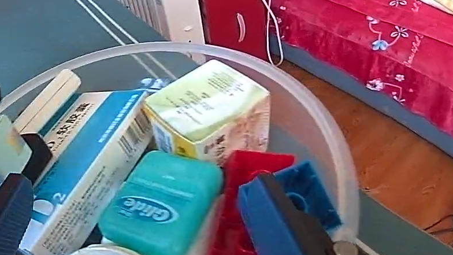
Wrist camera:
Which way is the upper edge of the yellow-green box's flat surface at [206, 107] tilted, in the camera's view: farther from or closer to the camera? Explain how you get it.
Normal (right, down, forward): [-0.04, -0.68, -0.74]
Result: farther from the camera
